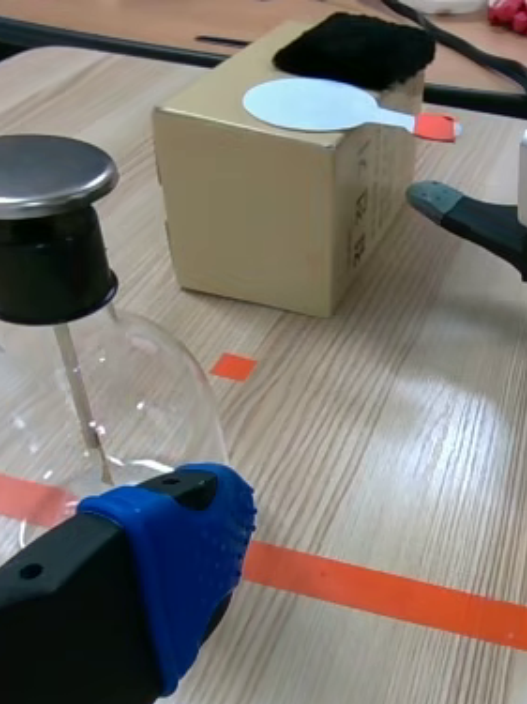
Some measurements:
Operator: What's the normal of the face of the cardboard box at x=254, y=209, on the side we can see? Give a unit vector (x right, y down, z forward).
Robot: [-0.38, 0.58, -0.72]
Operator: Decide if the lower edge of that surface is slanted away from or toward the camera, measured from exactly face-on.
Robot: away
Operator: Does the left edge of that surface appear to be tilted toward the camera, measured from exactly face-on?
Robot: nope
